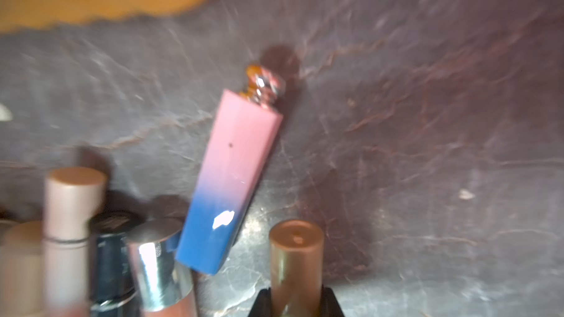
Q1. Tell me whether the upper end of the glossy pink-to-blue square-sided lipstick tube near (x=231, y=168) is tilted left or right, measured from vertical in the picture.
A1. right

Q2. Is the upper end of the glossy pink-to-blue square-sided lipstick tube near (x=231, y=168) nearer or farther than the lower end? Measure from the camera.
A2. nearer

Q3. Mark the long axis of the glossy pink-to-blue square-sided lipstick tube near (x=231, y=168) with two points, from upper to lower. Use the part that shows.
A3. (x=264, y=68) and (x=196, y=271)

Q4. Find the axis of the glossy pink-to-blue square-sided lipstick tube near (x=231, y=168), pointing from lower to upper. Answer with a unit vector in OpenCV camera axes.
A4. x=0.39, y=-0.90, z=-0.19

